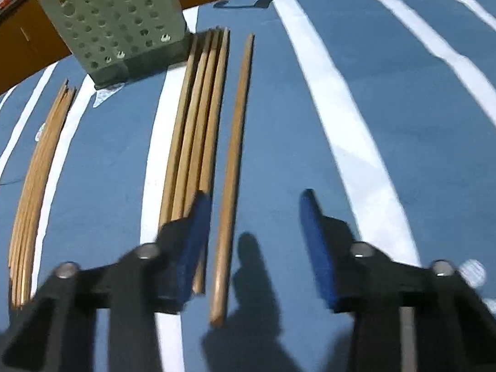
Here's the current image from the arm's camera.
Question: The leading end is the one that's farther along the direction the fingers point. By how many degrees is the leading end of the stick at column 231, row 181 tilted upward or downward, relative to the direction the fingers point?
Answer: up by 35 degrees

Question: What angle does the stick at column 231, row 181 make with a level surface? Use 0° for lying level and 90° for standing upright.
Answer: 0 degrees

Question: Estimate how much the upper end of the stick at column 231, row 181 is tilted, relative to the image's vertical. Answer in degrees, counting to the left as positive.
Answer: -7

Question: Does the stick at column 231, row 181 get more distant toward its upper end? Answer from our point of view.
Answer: yes

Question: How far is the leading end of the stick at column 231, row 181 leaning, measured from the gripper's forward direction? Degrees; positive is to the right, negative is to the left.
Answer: 4

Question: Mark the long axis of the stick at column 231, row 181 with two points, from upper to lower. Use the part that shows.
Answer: column 250, row 34 and column 216, row 326

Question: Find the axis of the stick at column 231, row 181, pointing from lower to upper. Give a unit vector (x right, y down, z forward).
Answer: x=0.07, y=-0.88, z=0.48

